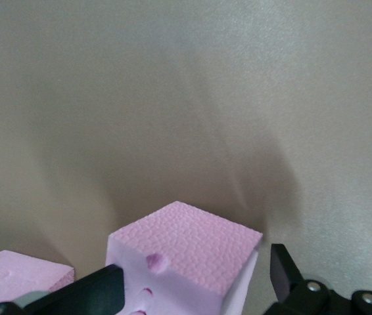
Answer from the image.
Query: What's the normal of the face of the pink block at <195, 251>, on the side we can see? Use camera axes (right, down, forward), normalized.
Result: x=0.10, y=-0.93, z=-0.34
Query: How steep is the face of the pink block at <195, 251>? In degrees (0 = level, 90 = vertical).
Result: 80°.
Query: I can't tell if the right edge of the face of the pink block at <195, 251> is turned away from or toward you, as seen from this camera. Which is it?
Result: Away from me.
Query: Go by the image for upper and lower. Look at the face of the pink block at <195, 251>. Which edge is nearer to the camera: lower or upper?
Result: The lower edge.
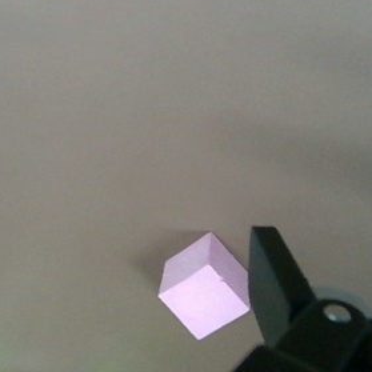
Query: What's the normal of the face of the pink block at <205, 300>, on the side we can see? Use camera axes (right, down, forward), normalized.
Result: x=-0.10, y=0.42, z=-0.90
